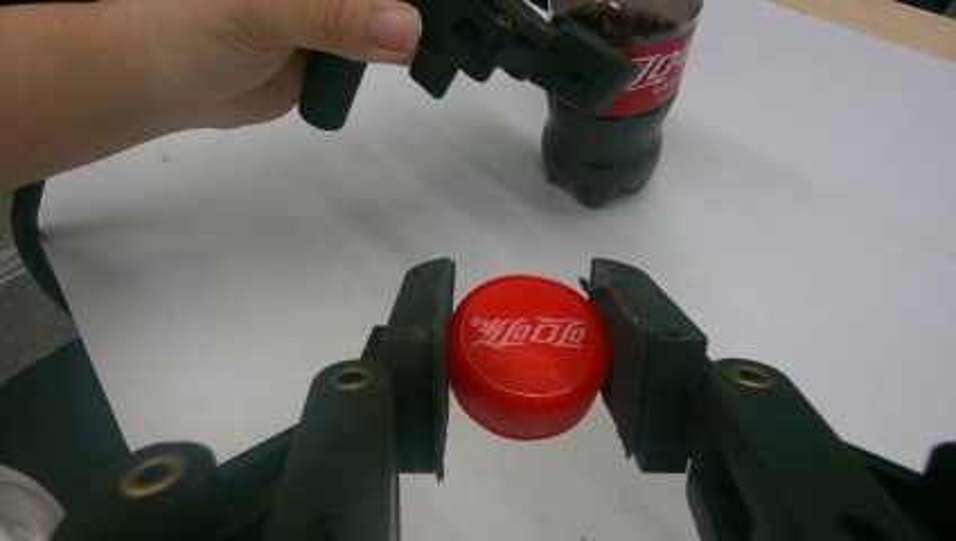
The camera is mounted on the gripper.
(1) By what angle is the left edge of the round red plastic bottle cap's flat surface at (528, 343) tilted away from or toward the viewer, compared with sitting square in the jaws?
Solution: toward by 2°
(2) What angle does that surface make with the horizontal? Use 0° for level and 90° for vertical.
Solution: 9°
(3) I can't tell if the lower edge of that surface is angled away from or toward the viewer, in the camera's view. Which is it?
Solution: toward
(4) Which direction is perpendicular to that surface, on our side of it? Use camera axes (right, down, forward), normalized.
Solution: (0.04, -0.63, -0.78)
